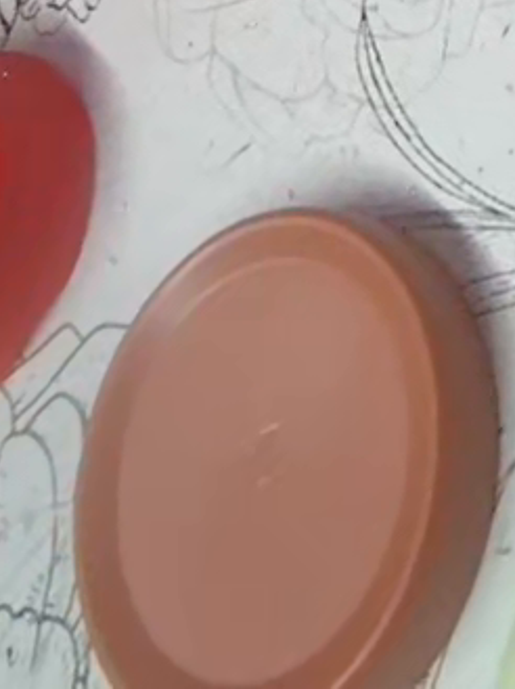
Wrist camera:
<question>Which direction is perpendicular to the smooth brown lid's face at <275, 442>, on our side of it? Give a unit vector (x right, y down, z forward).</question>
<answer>x=-0.52, y=-0.11, z=-0.85</answer>
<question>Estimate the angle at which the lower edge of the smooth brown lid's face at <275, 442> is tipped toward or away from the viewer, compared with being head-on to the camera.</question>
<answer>5 degrees toward</answer>
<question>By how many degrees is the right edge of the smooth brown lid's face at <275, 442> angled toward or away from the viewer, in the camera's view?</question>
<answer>30 degrees toward</answer>
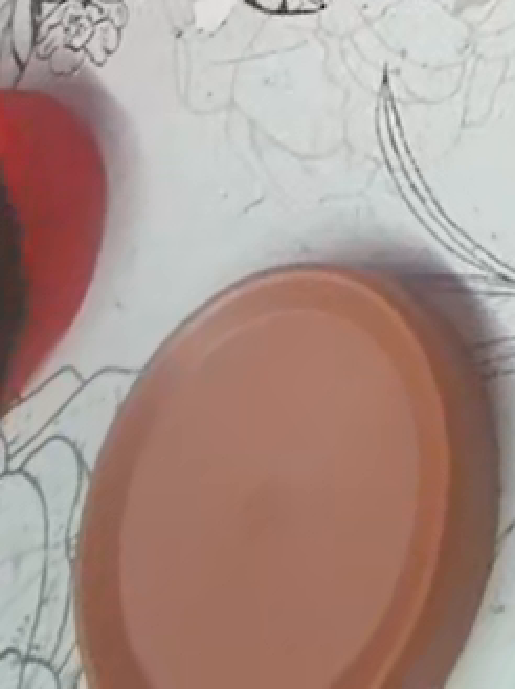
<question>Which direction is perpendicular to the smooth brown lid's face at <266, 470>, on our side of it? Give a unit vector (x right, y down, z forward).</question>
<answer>x=-0.45, y=-0.17, z=-0.88</answer>
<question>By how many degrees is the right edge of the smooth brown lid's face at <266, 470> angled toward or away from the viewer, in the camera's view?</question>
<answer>26 degrees toward</answer>
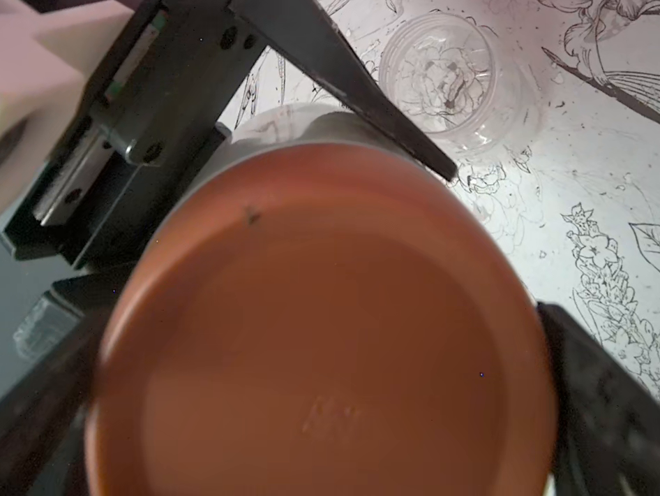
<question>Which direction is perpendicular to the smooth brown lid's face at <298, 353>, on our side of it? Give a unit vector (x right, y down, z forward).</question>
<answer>x=0.06, y=0.38, z=-0.92</answer>
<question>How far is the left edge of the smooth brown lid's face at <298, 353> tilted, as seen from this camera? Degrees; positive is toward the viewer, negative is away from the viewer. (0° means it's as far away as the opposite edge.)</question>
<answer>0</answer>
